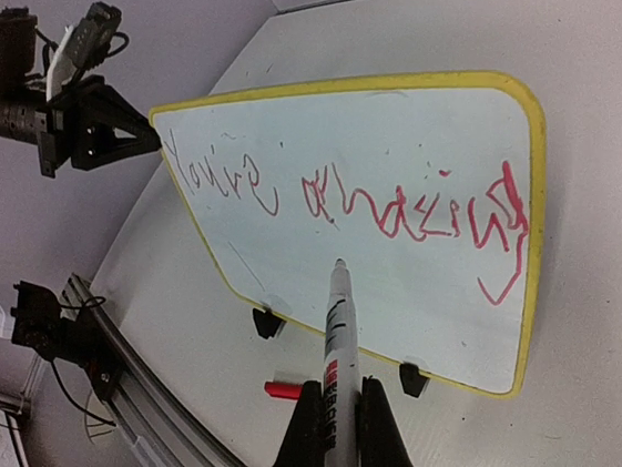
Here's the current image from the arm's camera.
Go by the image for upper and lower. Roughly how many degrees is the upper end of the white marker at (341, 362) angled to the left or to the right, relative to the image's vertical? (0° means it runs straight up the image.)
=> 0°
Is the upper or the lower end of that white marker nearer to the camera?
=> the lower end
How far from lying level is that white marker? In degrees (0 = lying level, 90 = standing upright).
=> 34°
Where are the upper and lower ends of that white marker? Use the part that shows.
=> (341, 258) and (341, 466)
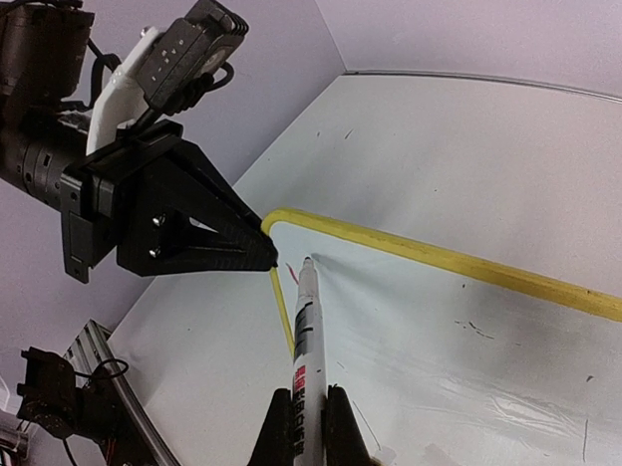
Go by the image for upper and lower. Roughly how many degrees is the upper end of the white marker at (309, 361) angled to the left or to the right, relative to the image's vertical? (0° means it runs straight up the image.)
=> 0°
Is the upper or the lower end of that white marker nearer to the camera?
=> the lower end
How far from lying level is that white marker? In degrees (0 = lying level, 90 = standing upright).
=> 20°
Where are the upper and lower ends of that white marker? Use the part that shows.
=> (310, 258) and (308, 465)
